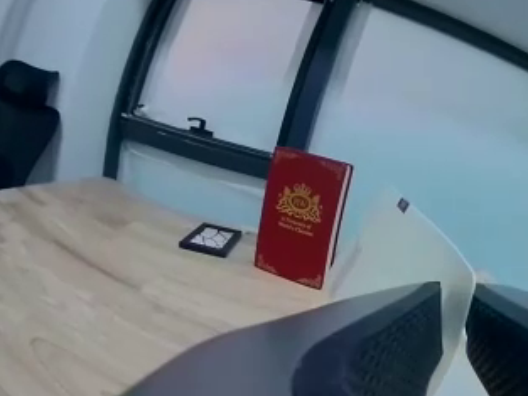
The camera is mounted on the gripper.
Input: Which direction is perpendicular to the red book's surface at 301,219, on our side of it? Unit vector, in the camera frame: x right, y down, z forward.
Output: x=-0.60, y=0.07, z=-0.80
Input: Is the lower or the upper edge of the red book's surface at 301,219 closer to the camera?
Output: upper
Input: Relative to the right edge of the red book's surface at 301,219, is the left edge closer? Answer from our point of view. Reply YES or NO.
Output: NO
